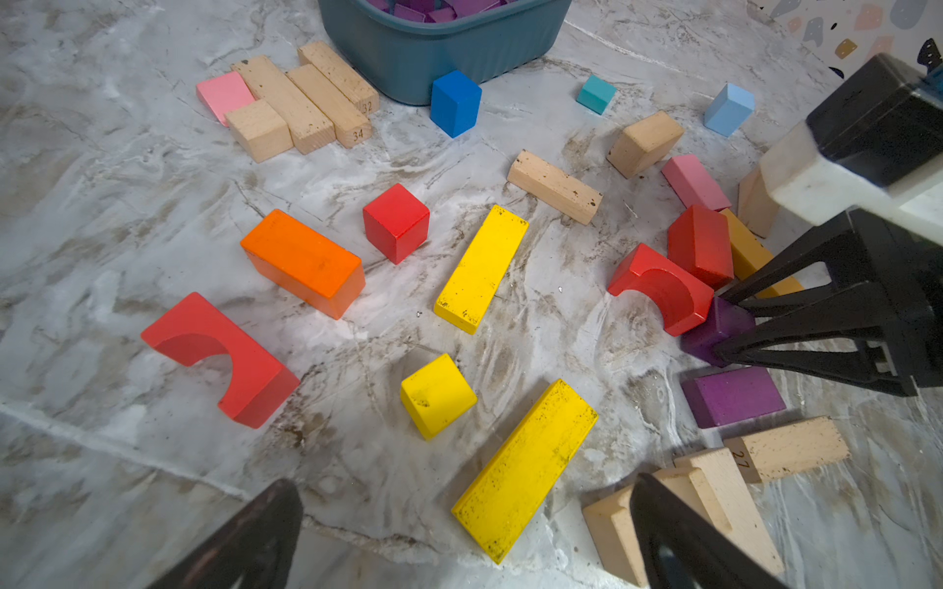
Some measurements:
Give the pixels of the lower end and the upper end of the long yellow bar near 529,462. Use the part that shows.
475,540 and 577,392
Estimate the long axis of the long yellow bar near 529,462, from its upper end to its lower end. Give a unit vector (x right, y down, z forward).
(-0.67, 0.58, -0.46)
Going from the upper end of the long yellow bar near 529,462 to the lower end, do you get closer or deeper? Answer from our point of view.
closer
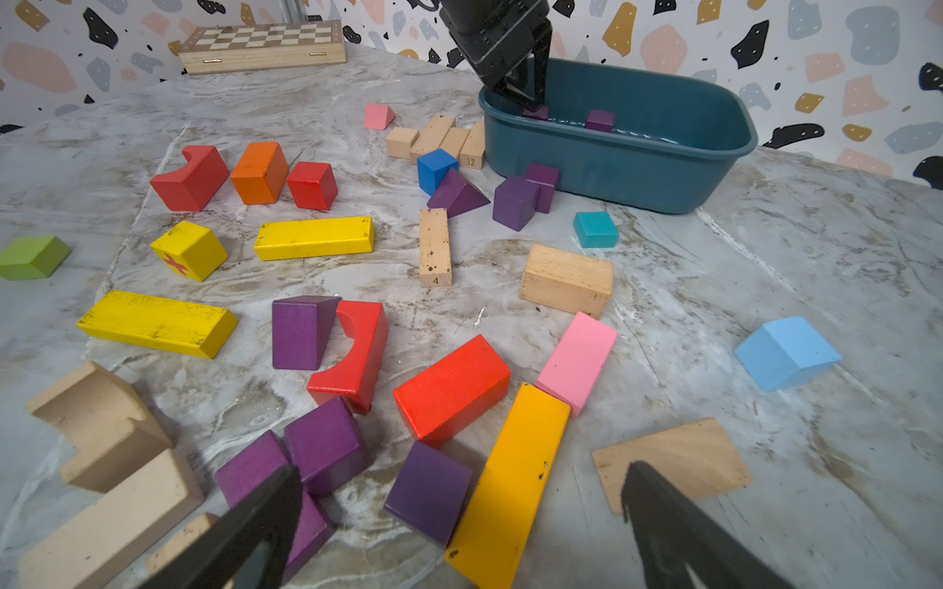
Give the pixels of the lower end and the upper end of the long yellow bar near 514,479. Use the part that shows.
477,586 and 544,392
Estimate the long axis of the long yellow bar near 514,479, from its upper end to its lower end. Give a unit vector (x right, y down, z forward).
(-0.44, 0.69, -0.58)
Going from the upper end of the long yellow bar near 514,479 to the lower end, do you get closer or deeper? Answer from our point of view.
closer
